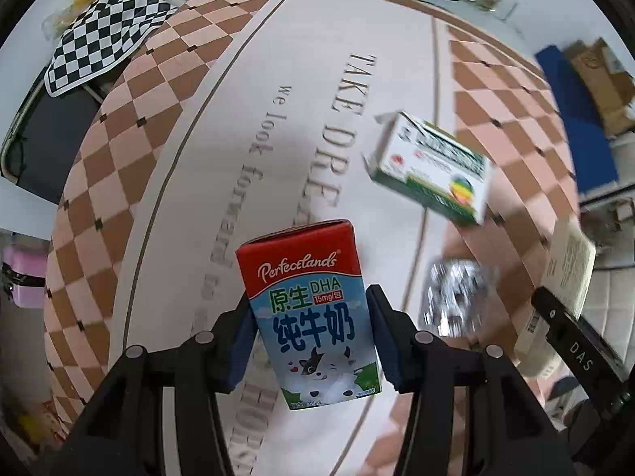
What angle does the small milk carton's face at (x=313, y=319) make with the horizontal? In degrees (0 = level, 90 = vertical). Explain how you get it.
Normal (right, down, forward): x=0.03, y=0.05, z=-1.00
Up: x=0.03, y=-0.16, z=-0.99
Result: 12°

